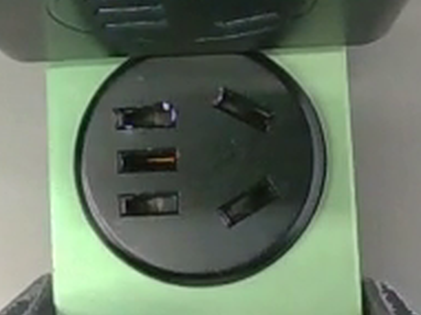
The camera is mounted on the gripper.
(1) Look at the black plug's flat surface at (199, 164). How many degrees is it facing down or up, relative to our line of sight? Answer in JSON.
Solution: {"direction": "up", "degrees": 5}
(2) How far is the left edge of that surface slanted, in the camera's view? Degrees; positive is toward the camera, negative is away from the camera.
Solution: -4
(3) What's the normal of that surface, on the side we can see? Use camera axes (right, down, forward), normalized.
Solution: x=-0.06, y=-0.09, z=-0.99
